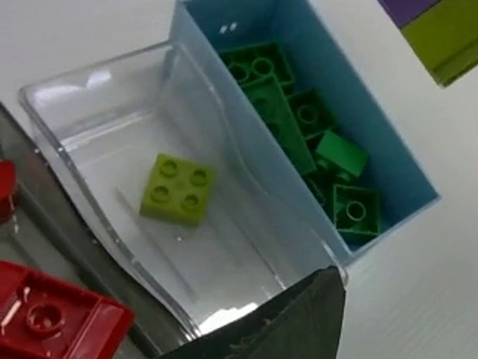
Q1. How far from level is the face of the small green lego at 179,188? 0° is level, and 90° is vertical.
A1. 3°

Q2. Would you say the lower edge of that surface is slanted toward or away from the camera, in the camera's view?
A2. toward the camera

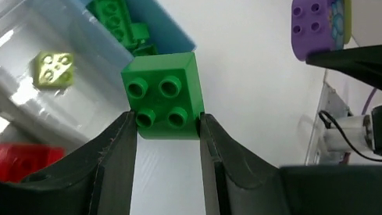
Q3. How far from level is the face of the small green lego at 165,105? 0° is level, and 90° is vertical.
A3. 62°

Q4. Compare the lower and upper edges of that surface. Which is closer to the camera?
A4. the upper edge

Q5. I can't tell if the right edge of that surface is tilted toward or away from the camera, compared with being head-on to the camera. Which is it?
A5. toward the camera

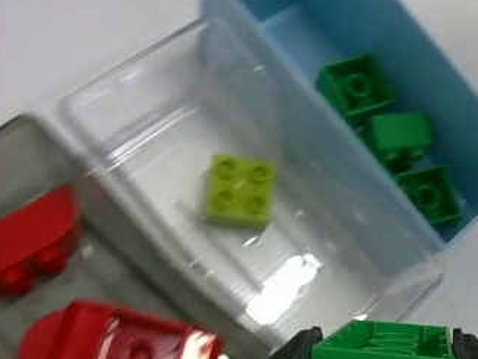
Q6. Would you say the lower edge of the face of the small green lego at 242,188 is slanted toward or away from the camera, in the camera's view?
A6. toward the camera

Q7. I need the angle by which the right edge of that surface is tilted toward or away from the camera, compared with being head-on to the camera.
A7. away from the camera by 6°

